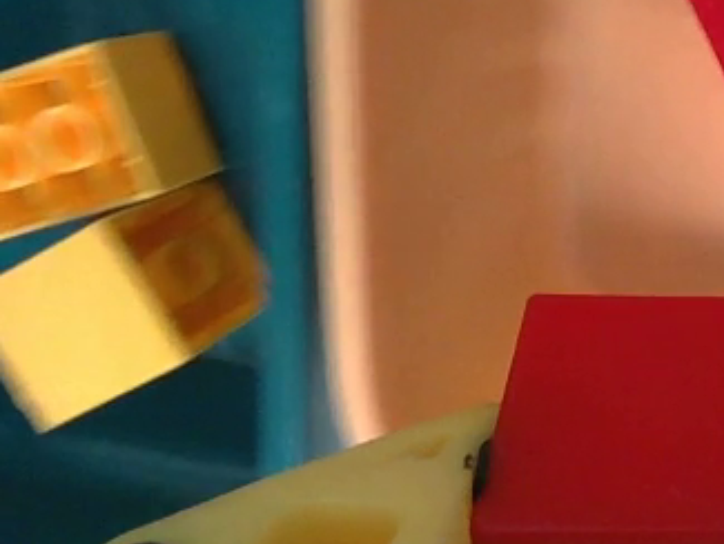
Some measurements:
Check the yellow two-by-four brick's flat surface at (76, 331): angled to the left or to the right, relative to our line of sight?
Left.
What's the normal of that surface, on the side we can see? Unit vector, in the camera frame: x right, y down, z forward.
(-0.45, 0.38, -0.81)
